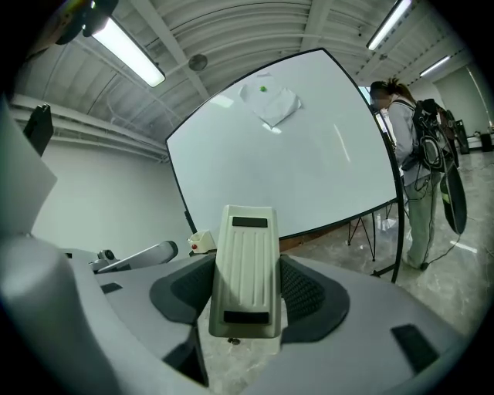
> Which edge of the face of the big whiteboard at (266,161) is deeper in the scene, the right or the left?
left
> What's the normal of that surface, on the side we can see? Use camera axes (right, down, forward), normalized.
[-0.34, 0.17, -0.92]
